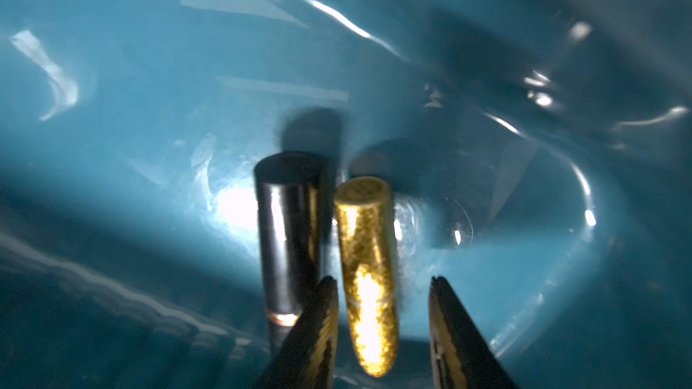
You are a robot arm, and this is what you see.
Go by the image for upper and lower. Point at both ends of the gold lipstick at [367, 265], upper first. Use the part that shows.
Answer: [361, 176] and [375, 377]
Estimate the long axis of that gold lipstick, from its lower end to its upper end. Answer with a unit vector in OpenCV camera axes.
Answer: x=-0.10, y=-0.86, z=-0.50
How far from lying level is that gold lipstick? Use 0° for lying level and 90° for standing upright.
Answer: 1 deg.
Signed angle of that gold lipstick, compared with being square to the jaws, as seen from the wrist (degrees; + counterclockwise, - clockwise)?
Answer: 3
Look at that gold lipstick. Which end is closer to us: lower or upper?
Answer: The upper end.
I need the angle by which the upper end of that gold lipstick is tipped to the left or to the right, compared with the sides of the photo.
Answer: 4 deg to the left.
